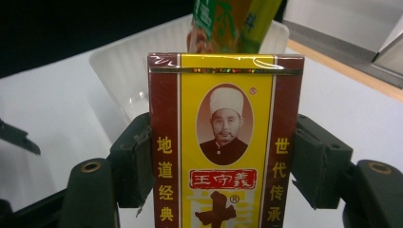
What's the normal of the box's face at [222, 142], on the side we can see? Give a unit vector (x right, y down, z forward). [0.01, 0.21, -0.98]
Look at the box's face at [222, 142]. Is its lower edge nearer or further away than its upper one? further away
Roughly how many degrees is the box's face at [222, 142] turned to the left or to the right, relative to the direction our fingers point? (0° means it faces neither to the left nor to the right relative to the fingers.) 0 degrees
